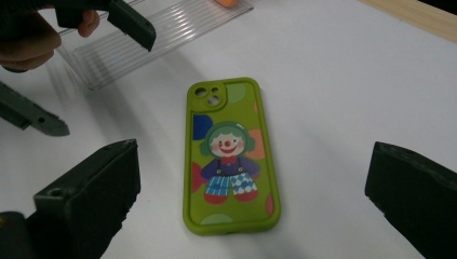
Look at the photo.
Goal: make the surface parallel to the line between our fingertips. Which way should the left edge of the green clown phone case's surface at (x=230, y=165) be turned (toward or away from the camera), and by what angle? Turn it toward the camera by 6 degrees.
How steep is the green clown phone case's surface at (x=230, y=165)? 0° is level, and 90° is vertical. 0 degrees.
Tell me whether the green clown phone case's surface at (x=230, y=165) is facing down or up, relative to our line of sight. Up.
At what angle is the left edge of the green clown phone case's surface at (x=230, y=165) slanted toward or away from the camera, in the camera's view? Away by 6 degrees.
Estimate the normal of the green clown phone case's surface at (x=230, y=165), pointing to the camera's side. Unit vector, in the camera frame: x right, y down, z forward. x=-0.10, y=-0.54, z=-0.84
